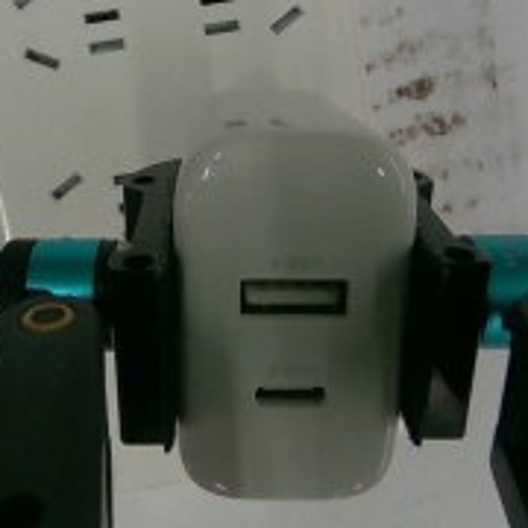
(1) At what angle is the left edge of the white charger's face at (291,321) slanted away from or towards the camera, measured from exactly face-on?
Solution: 8° towards.
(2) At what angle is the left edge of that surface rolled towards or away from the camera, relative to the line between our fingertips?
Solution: 0°.
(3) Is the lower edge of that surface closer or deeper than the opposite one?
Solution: Deeper.
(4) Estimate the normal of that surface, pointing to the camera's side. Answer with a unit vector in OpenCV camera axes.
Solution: x=0.08, y=0.38, z=-0.92
